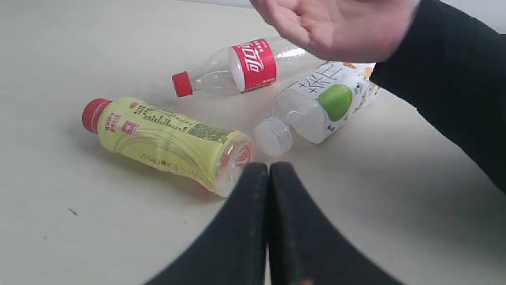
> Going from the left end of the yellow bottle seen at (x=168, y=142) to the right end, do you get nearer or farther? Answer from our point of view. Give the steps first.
Ends: right (x=246, y=172); left (x=84, y=110)
Axis, left to right (right, down, forward): [0.85, 0.30, -0.44]
Result: Nearer.
